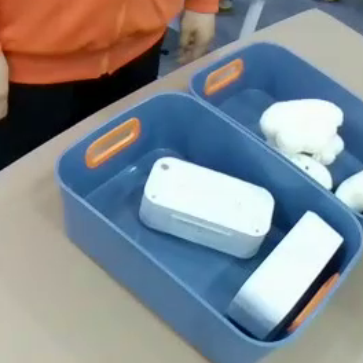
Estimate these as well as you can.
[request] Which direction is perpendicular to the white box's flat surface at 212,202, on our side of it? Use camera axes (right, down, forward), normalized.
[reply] x=0.19, y=-0.64, z=-0.74
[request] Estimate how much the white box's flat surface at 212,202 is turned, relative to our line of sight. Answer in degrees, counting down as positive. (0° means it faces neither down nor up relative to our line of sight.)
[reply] -39
